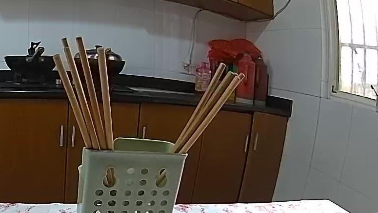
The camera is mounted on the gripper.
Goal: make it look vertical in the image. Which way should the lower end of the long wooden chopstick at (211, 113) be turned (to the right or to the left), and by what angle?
Turn it to the right by 36 degrees.
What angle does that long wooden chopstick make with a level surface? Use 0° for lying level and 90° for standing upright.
61 degrees.
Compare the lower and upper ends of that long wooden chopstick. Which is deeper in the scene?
The lower end.
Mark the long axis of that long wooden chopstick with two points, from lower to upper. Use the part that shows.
(180, 154) and (241, 72)
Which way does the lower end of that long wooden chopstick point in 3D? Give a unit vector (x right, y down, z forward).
x=-0.59, y=0.79, z=0.16
